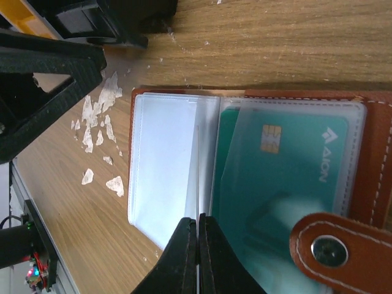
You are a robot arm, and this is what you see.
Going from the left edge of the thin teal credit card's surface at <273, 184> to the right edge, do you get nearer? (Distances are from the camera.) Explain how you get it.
Normal (right, down, forward): (-0.71, 0.04, -0.70)
Result: yes
